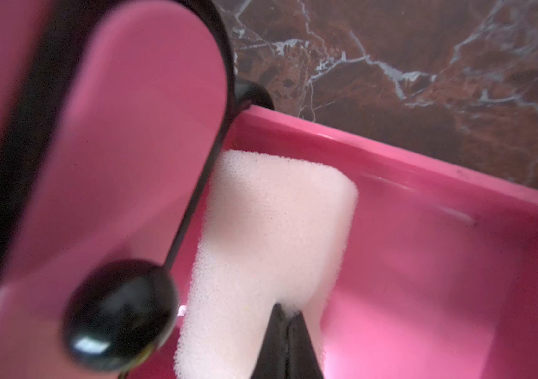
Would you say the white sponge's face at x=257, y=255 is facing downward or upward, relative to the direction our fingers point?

upward

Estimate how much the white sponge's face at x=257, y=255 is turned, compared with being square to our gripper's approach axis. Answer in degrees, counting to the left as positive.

21

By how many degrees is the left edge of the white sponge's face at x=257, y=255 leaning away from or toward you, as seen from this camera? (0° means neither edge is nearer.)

away from me by 25°

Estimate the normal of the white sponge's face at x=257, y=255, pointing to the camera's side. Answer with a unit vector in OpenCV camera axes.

(-0.37, -0.15, -0.92)

